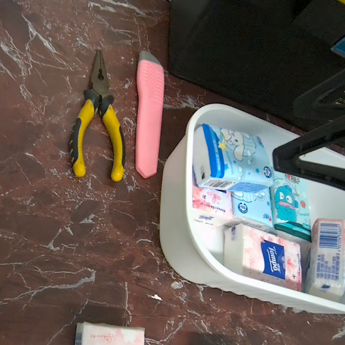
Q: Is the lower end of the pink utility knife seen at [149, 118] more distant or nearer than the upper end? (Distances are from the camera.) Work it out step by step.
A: Ends: lower [145, 177]; upper [153, 50]
Axis, upper to lower (right, down, forward): (0.00, 0.86, -0.50)
Result: Nearer.
